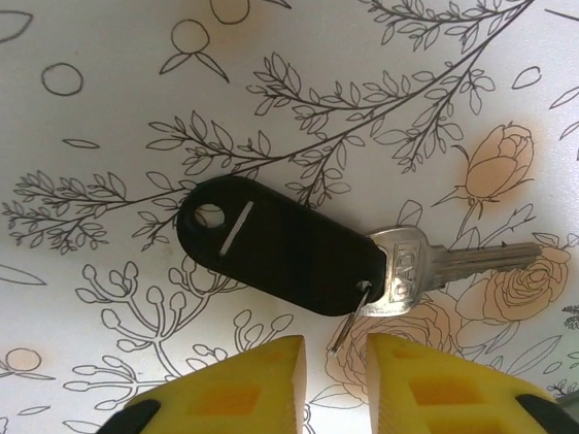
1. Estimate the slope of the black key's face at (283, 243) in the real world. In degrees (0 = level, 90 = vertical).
4°.
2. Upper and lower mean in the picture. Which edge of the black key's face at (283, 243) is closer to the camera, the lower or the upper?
The upper edge.
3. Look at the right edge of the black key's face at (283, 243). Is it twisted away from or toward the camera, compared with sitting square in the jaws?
Away from the camera.
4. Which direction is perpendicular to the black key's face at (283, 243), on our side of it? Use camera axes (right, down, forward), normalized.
[0.09, 0.37, -0.93]
